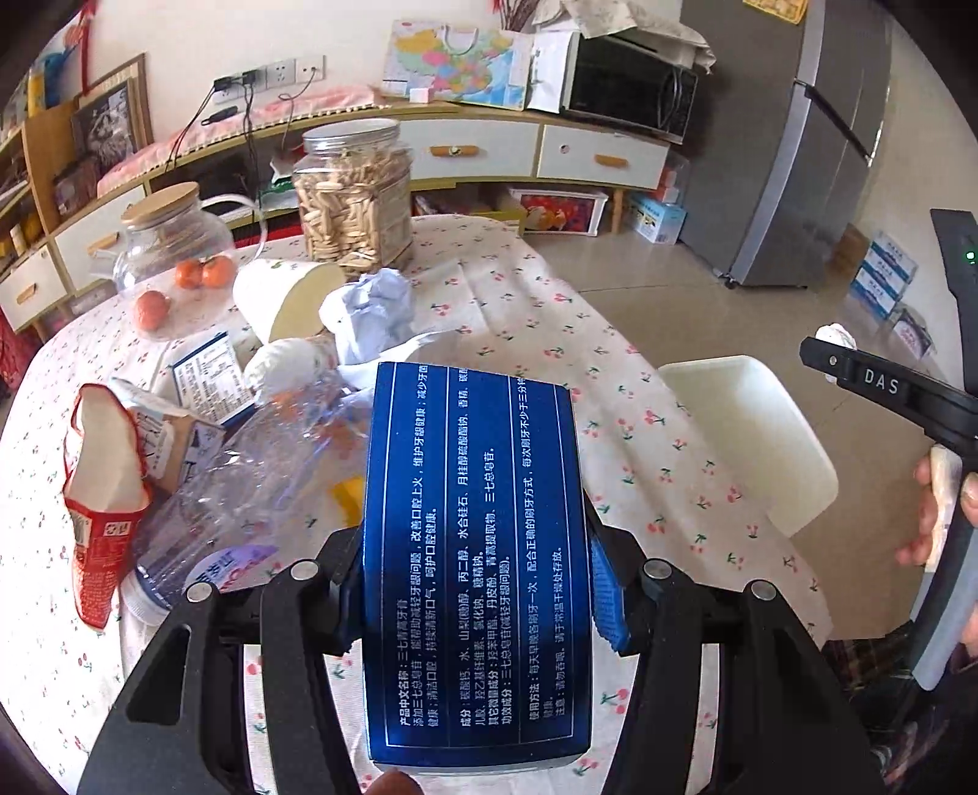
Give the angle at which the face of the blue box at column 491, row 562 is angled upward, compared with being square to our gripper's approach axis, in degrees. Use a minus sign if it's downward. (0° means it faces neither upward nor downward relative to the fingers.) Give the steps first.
Normal (right, down, forward): (0.19, -0.45, -0.87)
Fingers: (-0.03, -0.24, 0.97)
Result: 42
